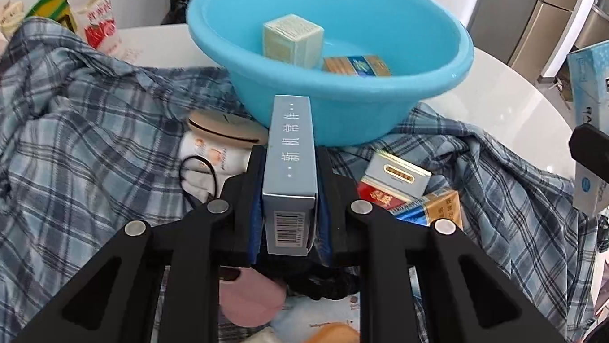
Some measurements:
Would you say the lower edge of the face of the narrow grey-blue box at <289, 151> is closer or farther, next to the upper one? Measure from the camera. Closer
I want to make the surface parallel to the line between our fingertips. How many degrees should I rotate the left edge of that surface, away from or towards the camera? 0 degrees
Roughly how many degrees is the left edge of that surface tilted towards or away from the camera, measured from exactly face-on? Towards the camera by 1 degree
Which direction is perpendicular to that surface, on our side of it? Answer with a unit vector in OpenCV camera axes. (0.04, -0.67, -0.74)
